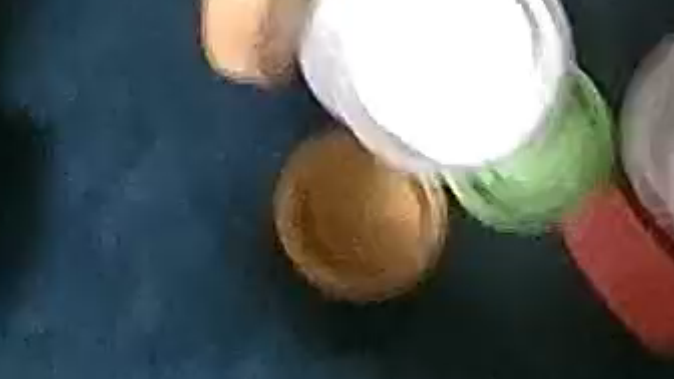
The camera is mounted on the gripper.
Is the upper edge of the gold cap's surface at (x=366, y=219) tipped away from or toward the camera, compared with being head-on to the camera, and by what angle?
7° toward
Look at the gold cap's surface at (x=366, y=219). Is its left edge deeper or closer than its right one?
deeper
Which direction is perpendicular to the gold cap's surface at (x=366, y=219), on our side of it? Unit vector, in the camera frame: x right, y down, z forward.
x=-0.37, y=0.08, z=-0.93
